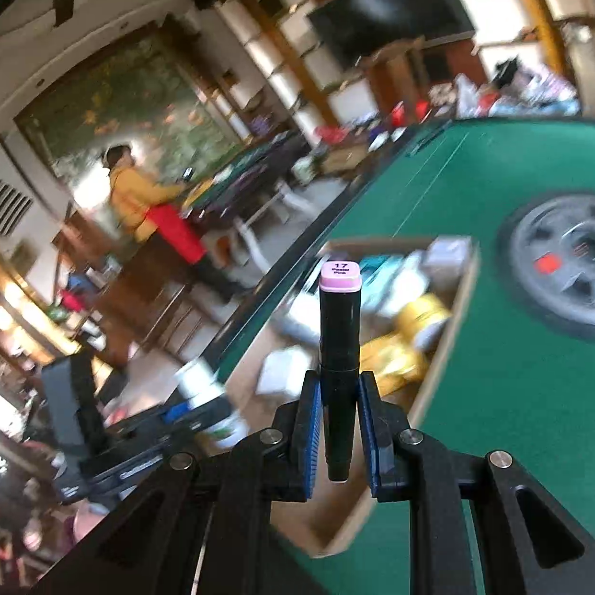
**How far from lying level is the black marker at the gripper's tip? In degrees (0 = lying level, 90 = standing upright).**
52 degrees

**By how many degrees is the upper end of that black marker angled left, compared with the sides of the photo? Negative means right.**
0

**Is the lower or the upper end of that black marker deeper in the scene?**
the lower end

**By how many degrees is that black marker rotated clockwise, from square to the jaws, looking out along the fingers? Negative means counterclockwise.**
0

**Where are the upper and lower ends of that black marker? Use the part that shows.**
(340, 261) and (338, 482)

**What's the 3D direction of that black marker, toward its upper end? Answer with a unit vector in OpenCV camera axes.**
(-0.04, -0.95, -0.32)

